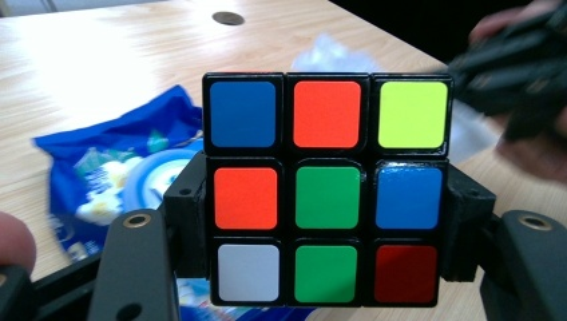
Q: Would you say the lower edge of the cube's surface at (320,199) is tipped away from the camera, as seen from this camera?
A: Yep.
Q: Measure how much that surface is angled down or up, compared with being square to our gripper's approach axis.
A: 13 degrees up.
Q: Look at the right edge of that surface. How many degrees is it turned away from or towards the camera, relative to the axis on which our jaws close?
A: 4 degrees towards the camera.
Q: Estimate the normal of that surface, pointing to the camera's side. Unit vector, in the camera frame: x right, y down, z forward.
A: x=-0.07, y=0.07, z=-0.99
